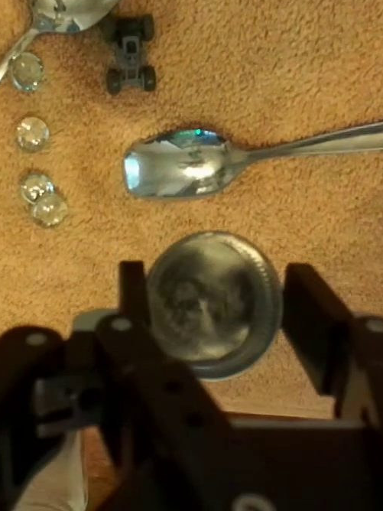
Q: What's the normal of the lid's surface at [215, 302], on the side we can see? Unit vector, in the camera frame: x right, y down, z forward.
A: [0.19, -0.04, -0.98]
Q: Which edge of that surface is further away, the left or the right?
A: right
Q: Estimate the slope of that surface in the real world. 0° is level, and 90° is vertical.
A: 20 degrees
